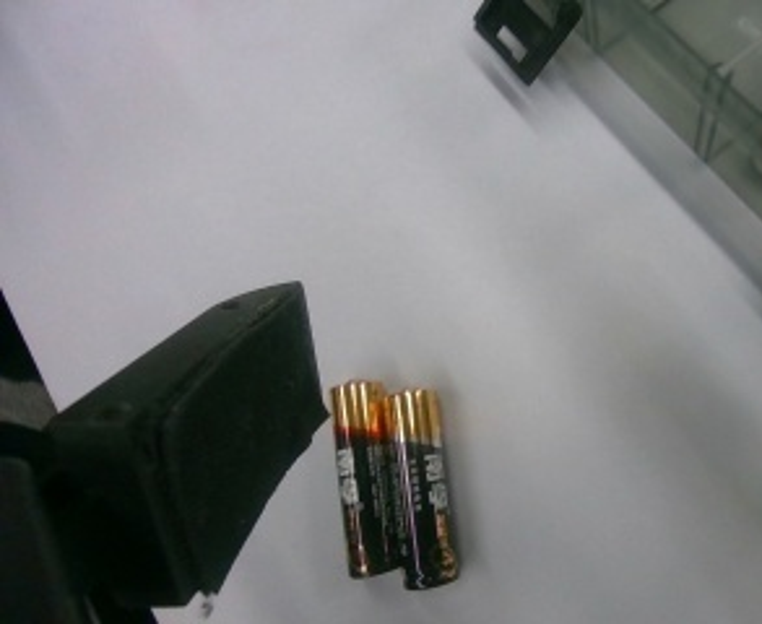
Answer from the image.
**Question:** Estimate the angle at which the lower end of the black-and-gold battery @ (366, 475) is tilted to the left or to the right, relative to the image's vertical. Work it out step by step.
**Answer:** Ends: lower (373, 575); upper (359, 382)
Result: 4 degrees to the right

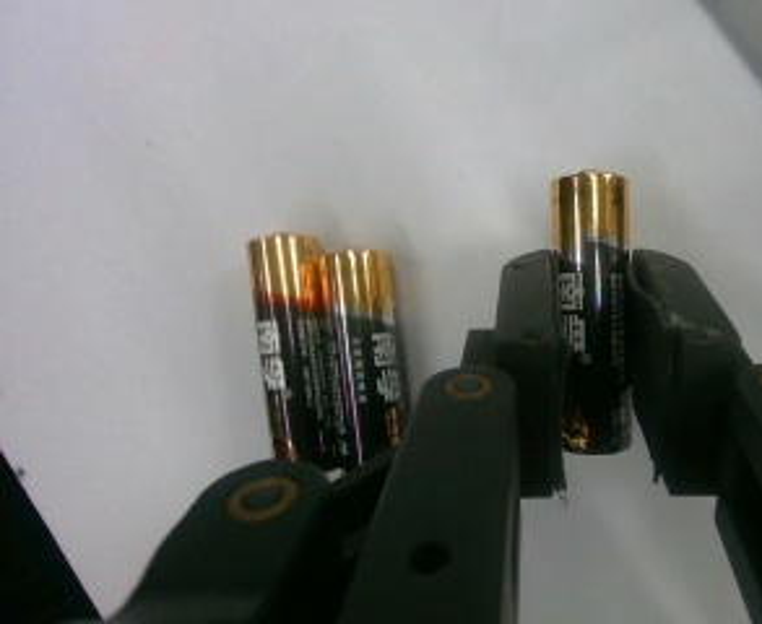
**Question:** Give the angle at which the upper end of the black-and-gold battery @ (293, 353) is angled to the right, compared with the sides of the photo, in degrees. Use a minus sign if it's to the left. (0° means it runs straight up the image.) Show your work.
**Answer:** Ends: upper (282, 235); lower (305, 471)
Result: -6

